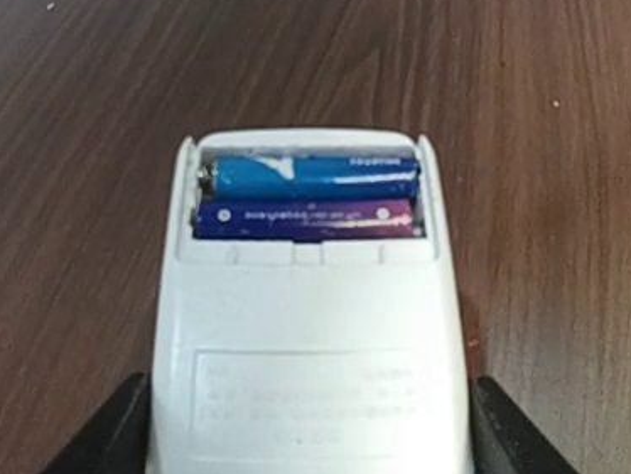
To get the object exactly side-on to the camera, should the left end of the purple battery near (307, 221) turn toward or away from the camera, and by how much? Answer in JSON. {"turn": "away", "degrees": 2}
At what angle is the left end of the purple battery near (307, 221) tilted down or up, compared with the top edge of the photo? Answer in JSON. {"direction": "none", "degrees": 0}
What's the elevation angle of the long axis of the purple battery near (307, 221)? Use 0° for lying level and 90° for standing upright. 19°.
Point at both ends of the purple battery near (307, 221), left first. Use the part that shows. (194, 221) and (420, 219)
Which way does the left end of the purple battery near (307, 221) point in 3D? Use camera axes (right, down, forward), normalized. [-1.00, 0.01, -0.04]
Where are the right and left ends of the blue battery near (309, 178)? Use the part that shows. (417, 176) and (201, 179)
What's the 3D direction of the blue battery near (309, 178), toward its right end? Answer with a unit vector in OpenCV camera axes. [1.00, -0.02, 0.04]
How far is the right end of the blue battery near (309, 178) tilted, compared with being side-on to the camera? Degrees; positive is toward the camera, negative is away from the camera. -2
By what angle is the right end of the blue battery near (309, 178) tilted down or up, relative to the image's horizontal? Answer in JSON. {"direction": "up", "degrees": 1}
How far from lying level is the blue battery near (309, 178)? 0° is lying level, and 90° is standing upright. 19°.
